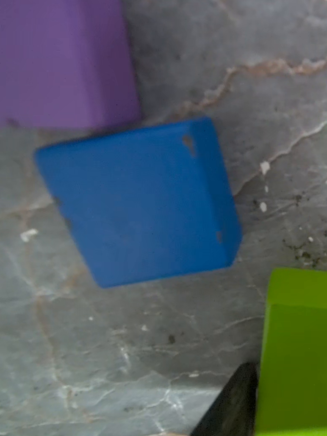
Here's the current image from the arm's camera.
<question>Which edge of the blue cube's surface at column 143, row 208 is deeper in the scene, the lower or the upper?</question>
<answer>Lower.</answer>
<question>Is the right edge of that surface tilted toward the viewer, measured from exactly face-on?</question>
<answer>Yep.</answer>
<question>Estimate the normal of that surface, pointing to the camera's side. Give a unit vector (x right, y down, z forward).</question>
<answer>x=-0.36, y=0.39, z=-0.85</answer>
